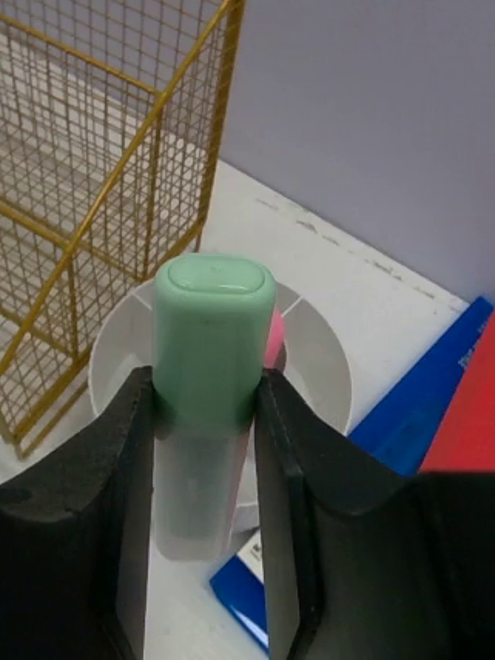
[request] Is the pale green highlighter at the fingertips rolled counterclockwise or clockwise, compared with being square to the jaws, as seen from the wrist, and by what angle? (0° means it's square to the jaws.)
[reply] 3° clockwise
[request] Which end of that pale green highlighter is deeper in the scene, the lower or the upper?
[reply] Lower
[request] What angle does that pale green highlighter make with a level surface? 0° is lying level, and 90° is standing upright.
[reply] 72°
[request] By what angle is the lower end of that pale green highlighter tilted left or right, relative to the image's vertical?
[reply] 4° left
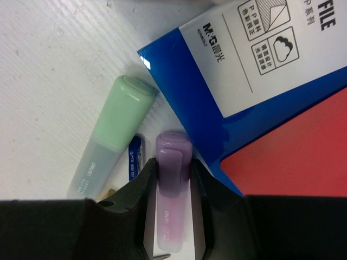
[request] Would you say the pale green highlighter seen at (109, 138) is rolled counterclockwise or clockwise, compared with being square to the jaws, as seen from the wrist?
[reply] Clockwise
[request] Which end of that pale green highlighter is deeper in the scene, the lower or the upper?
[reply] Lower
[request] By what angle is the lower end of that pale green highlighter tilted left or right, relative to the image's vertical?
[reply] 27° left
